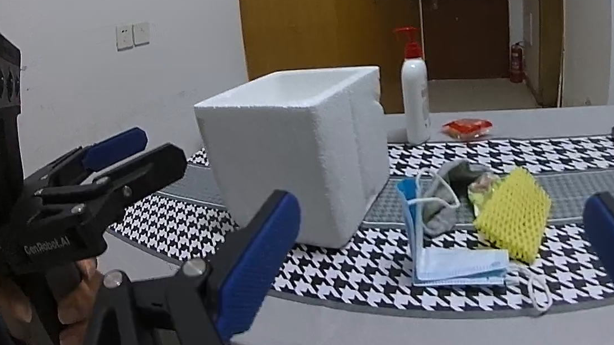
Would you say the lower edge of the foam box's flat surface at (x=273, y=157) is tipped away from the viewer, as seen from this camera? Yes.
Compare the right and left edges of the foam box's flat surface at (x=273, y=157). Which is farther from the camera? Left.
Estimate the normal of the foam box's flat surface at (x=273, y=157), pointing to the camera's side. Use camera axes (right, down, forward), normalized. [-0.49, 0.46, -0.74]
